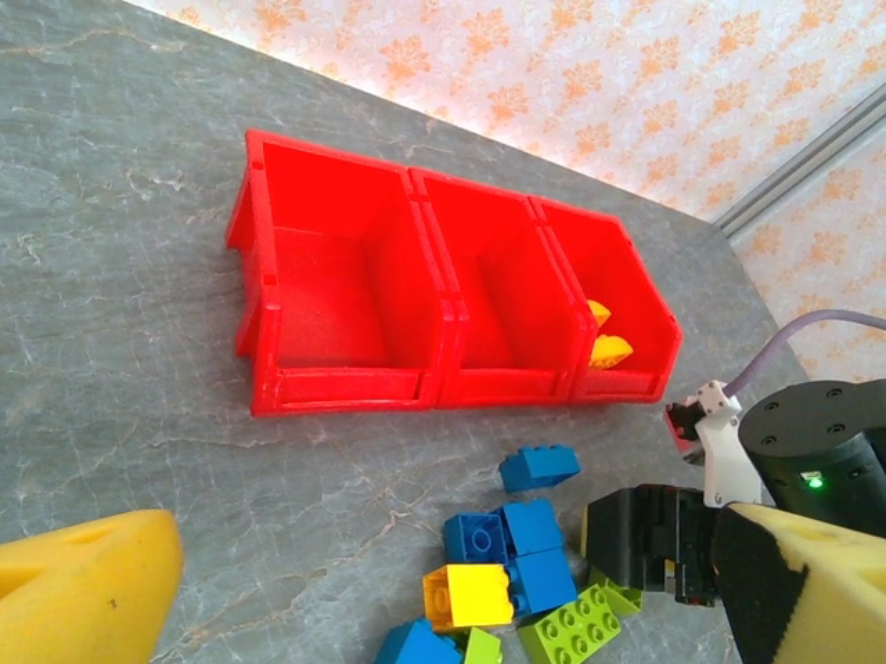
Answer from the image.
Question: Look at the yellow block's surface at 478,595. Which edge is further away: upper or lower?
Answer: Upper

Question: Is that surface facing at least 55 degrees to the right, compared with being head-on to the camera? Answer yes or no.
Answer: No

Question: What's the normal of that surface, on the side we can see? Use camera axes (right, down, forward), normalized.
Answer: (0.48, -0.55, -0.68)

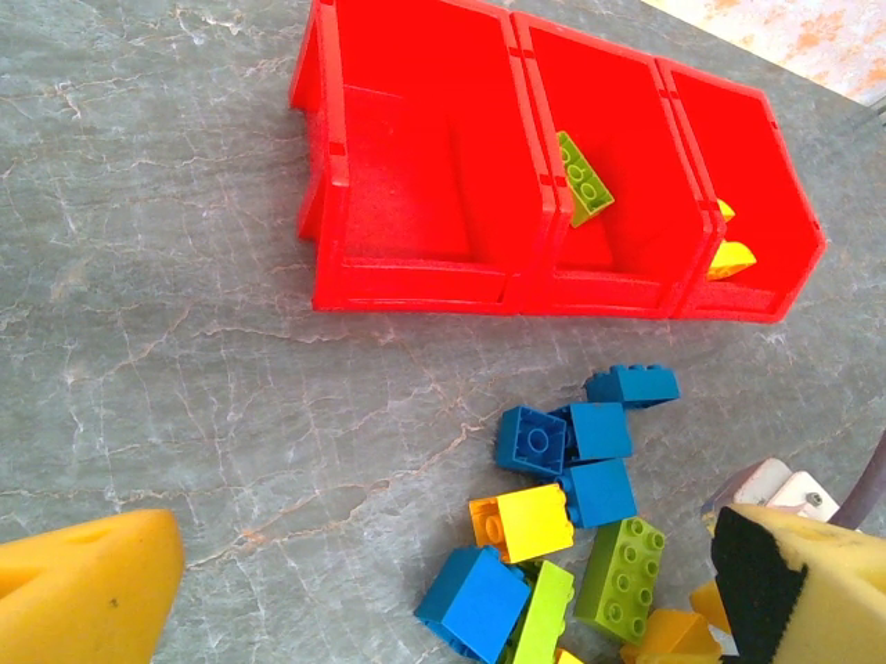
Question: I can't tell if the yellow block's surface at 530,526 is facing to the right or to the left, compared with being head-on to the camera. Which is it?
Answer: Right

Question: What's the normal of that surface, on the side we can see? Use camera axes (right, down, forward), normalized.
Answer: (0.39, -0.37, -0.84)

